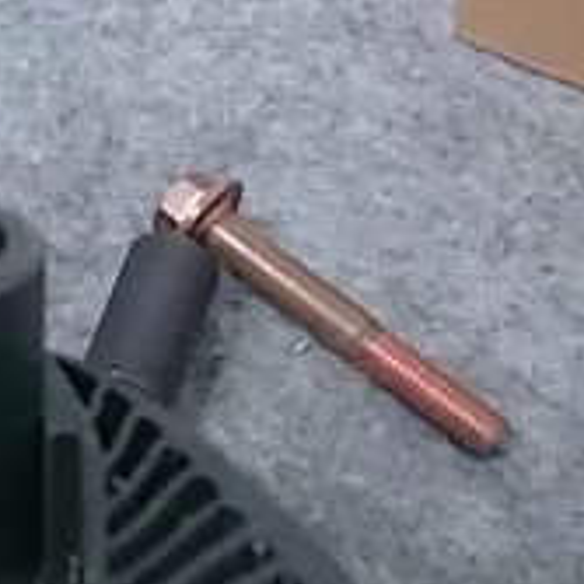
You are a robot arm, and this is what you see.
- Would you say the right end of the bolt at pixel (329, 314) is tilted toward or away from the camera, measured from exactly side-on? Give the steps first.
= Ends: right (502, 449); left (167, 187)
Axis, left to right (right, down, forward): x=0.77, y=0.61, z=-0.21
Result: Toward the camera.
